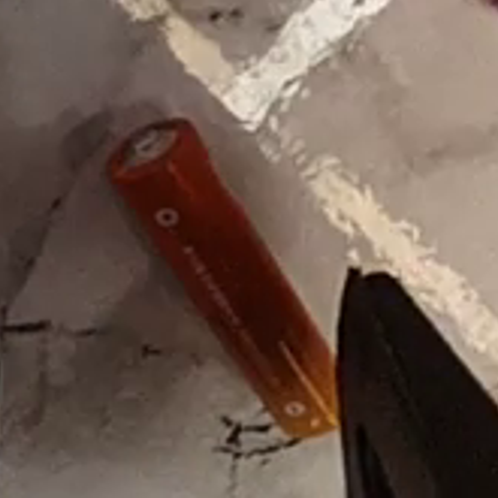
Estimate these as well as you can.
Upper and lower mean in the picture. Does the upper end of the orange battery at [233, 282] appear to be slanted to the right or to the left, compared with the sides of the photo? Left
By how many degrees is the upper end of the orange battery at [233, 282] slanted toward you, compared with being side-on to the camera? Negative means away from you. 35
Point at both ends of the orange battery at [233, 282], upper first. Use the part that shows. [137, 132] and [332, 430]
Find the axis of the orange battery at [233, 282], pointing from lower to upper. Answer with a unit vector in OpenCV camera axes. [-0.44, -0.72, -0.54]
